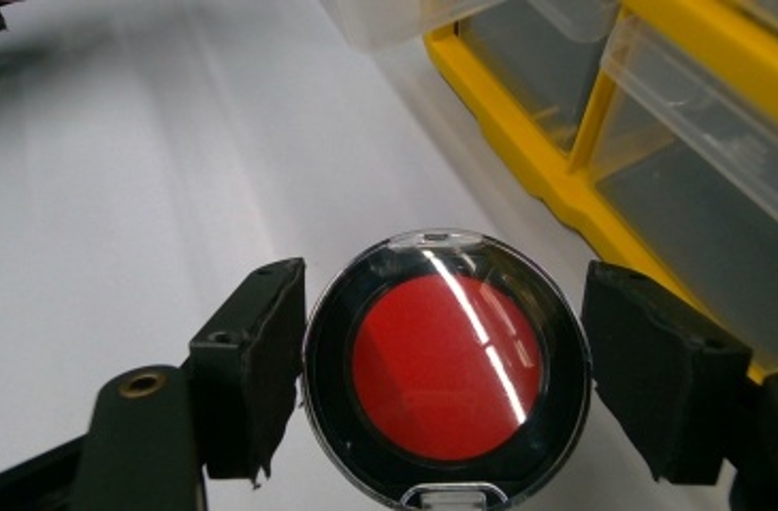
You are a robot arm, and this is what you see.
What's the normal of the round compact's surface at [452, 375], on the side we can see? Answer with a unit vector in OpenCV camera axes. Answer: x=-0.09, y=-0.30, z=-0.95
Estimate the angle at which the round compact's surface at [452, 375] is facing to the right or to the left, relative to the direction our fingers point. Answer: 6° left
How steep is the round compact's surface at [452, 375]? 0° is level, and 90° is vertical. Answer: 12°
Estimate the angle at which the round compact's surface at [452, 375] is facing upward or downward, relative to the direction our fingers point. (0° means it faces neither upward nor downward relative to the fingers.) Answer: 36° up
